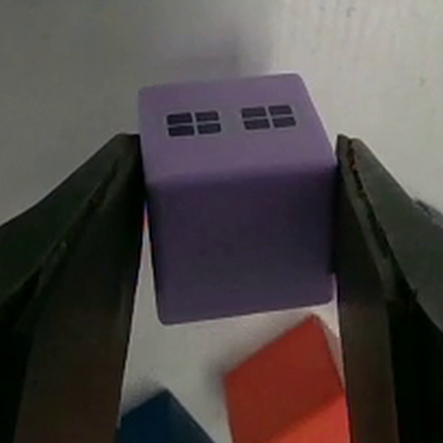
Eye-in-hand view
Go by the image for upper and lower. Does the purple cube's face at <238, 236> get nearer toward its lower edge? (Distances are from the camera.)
No

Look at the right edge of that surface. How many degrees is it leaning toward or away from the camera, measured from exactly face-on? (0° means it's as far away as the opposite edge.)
7° away

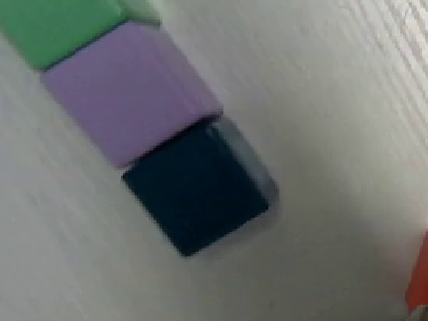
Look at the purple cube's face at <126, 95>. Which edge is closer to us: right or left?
Right

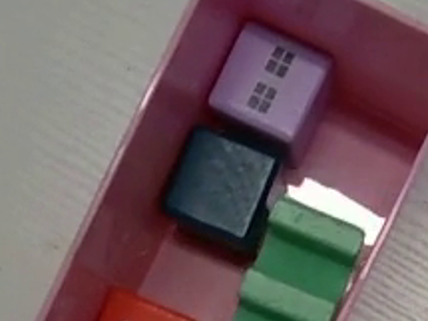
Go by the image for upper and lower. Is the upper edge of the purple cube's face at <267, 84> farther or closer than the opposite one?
Farther

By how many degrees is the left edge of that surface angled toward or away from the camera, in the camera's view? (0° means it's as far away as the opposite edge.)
3° away

